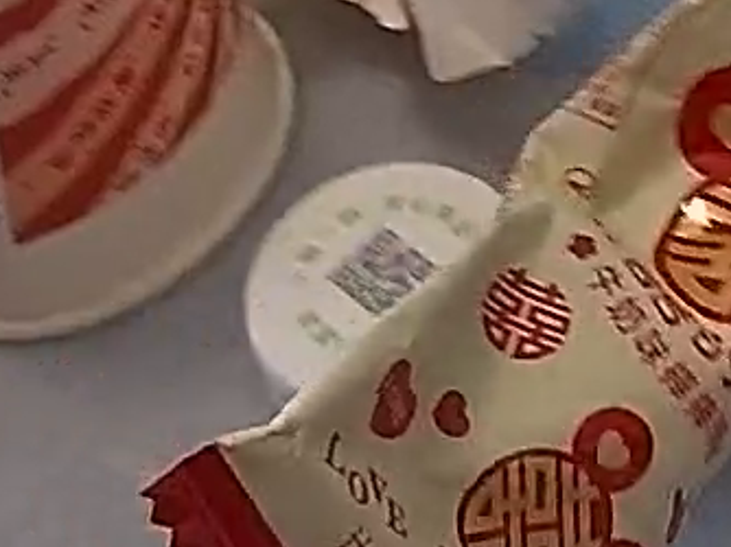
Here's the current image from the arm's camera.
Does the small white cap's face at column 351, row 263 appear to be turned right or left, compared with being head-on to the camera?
Left.
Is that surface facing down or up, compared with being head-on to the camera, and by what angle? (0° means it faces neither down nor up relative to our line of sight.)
37 degrees up.
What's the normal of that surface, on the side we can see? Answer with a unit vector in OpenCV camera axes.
[-0.27, -0.57, -0.78]
